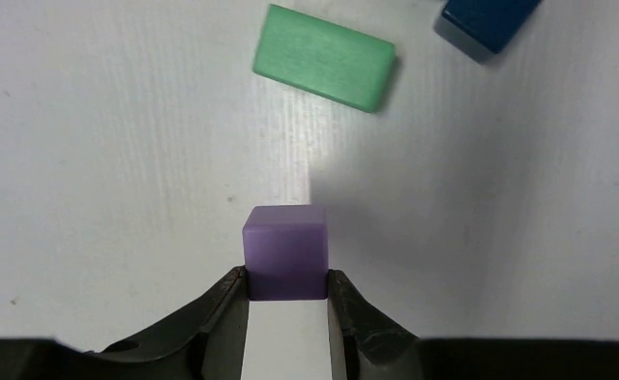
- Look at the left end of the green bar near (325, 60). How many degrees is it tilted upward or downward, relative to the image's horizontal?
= 21 degrees upward
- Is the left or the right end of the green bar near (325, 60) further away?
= the left end
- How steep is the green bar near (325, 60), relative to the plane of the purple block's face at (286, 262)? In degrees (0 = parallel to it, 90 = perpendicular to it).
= 7 degrees
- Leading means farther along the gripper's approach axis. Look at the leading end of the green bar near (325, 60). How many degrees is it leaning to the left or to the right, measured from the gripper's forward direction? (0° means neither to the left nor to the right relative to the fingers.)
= 70 degrees to the left
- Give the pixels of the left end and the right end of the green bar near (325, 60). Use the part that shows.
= (260, 36) and (387, 84)
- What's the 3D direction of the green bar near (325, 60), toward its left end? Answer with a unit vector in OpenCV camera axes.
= (-0.92, -0.37, 0.11)
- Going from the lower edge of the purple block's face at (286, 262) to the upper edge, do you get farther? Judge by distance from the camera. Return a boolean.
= false
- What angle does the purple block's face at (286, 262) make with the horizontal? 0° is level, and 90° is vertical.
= 7 degrees
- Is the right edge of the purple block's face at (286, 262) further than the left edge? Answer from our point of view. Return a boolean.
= false
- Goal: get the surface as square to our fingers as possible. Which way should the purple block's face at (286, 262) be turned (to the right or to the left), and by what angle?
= turn it 6 degrees to the right
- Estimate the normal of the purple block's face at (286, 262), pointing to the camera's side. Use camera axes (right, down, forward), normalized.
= (-0.08, 0.21, -0.97)
